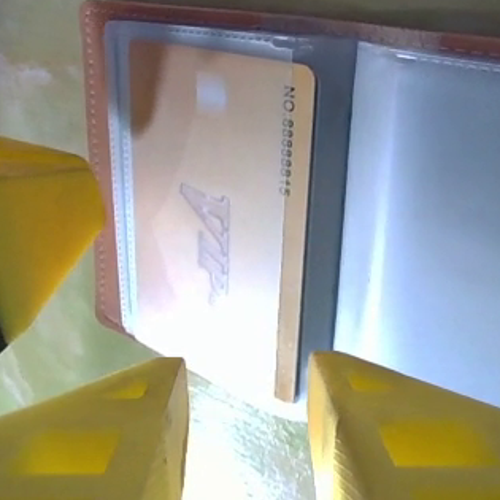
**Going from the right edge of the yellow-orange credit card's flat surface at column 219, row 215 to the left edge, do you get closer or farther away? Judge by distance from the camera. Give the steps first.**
Normal (right, down, forward): x=-0.60, y=0.35, z=-0.72
Result: Farther away.

